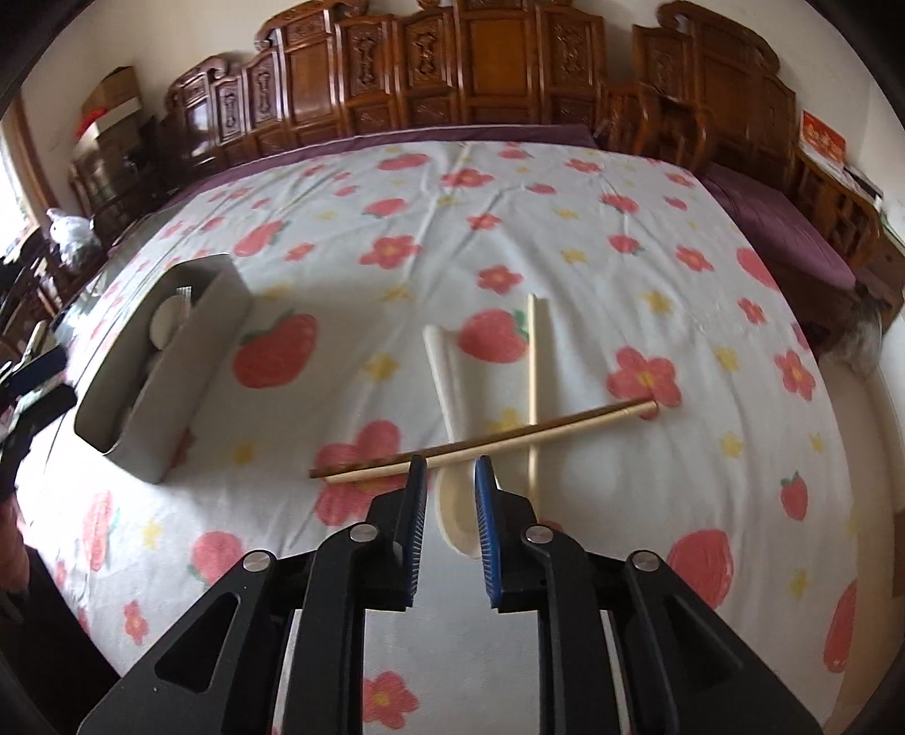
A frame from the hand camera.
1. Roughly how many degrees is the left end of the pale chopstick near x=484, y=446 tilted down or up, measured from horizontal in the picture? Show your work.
Ends: left x=309, y=479; right x=656, y=400
Result: 13 degrees down.
